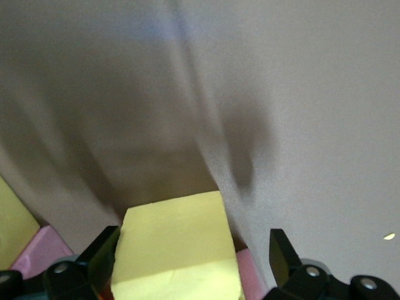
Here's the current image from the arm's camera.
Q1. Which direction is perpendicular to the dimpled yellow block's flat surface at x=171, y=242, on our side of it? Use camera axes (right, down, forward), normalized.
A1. (-0.17, -0.89, -0.43)

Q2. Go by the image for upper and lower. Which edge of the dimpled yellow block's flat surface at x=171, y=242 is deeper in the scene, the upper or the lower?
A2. upper

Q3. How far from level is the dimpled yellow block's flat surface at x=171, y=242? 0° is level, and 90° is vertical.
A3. 87 degrees

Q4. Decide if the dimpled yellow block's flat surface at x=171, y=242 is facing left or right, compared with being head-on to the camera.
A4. left

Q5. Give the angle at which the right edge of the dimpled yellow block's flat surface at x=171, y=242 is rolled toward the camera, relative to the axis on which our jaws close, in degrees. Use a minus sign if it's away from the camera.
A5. 8

